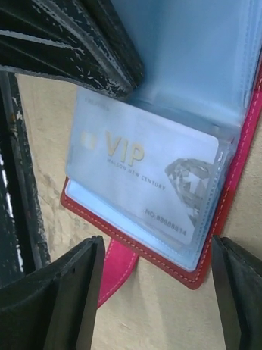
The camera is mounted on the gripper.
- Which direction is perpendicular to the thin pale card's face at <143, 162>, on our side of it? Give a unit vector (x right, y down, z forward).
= x=-0.65, y=0.18, z=-0.74
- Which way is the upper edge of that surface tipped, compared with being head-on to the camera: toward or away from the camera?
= toward
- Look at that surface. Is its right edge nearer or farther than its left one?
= nearer
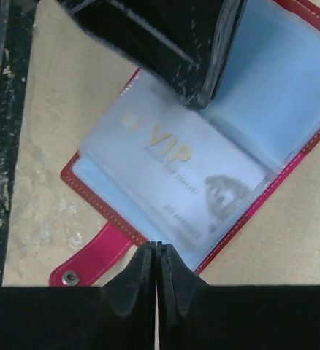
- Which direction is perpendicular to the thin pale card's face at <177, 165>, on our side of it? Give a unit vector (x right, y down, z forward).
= x=-0.25, y=0.07, z=-0.97
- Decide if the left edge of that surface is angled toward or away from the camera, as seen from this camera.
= away
